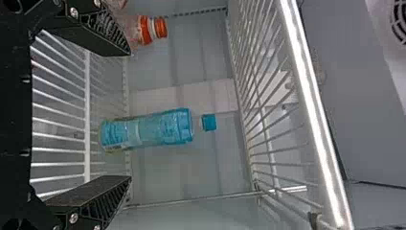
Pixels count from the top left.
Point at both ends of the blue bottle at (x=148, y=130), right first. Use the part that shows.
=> (x=192, y=124) and (x=99, y=138)
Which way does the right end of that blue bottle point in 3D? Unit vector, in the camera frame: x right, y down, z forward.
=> [0.99, -0.15, -0.03]
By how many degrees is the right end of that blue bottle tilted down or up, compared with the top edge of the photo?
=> 8° up.
